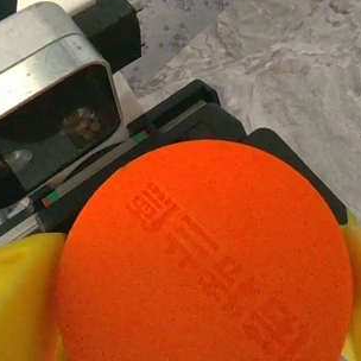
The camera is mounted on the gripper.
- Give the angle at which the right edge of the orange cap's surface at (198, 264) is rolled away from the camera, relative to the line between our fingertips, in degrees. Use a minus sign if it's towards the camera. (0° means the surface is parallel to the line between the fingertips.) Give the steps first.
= Normal (right, down, forward): (-0.05, -0.31, -0.95)
Line between the fingertips: (1.00, -0.01, -0.05)
Result: 0
